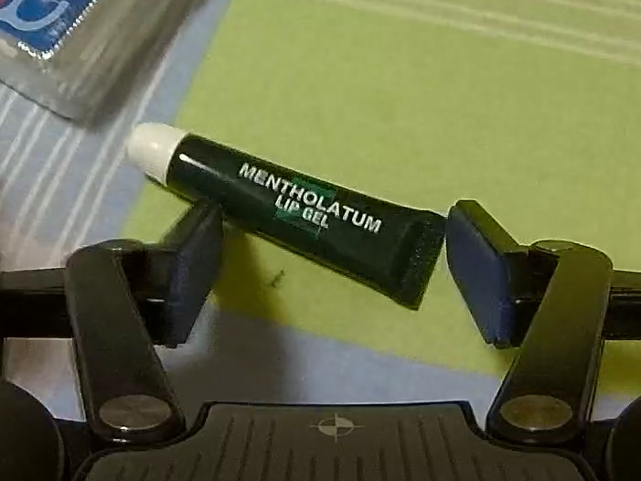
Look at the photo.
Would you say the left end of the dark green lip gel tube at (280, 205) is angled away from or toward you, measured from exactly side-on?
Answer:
Away from me
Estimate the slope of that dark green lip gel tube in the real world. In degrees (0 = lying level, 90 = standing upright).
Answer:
1 degree
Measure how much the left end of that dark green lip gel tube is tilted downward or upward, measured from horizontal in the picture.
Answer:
Upward by 23 degrees
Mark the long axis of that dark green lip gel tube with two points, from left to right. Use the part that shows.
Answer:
(129, 137) and (435, 266)
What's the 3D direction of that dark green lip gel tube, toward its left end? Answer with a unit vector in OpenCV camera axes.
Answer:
x=-0.91, y=-0.38, z=0.19
